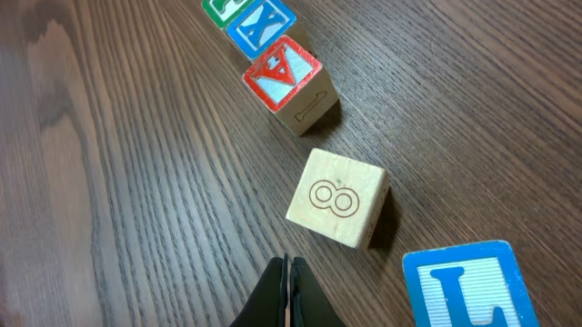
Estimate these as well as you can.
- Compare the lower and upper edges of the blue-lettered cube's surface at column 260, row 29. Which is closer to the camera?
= The lower edge
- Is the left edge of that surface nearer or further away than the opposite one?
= Further away
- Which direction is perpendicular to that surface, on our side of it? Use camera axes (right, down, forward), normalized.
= x=-0.36, y=-0.26, z=-0.89
